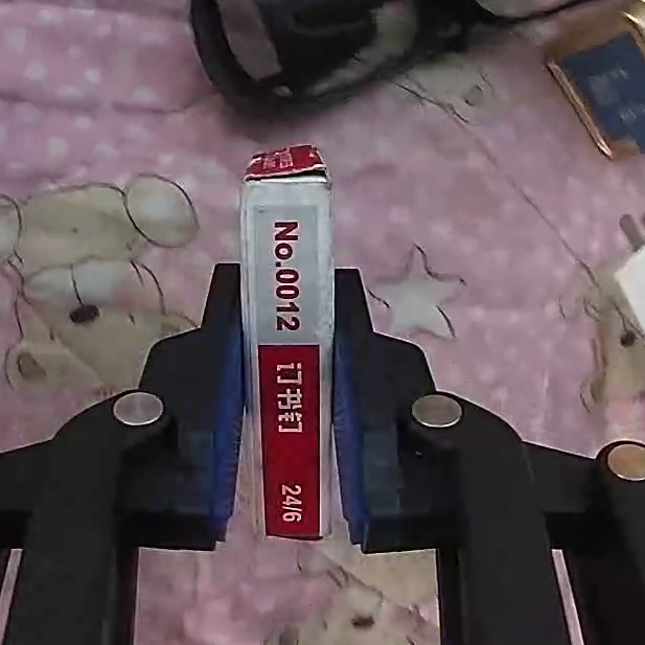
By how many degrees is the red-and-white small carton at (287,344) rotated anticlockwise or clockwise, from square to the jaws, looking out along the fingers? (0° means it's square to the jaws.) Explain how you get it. Ends: upper (280,146); lower (294,540)
Axis, lower to upper (right, down, forward): (-0.03, -0.96, -0.29)
Fingers: (-0.06, -0.55, 0.83)
Result: anticlockwise by 2°
